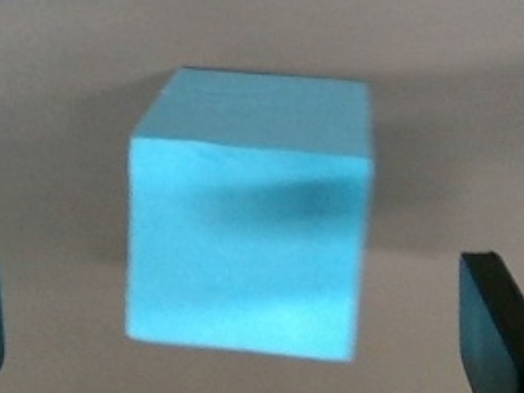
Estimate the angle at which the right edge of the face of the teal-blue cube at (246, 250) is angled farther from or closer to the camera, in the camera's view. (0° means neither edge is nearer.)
5° closer.

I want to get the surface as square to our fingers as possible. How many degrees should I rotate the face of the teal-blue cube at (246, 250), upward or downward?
Turn it 4° up.

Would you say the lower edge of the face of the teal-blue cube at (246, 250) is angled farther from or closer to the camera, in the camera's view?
Farther.

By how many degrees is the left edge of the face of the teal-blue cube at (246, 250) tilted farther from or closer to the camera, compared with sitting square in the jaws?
2° farther.

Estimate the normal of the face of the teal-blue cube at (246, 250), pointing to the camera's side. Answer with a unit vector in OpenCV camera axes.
[-0.06, 0.44, -0.90]

